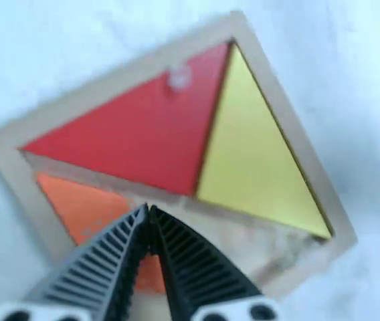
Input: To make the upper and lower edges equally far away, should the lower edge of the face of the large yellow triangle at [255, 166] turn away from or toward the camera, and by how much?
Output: 0 degrees.
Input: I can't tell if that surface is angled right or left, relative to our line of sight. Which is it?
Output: Right.
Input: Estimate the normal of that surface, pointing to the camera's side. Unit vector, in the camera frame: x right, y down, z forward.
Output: [0.28, -0.02, -0.96]
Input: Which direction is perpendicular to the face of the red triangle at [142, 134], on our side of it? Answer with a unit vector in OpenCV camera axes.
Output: [0.27, -0.02, -0.96]
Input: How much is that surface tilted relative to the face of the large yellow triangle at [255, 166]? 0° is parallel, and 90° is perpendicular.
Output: 1 degree.
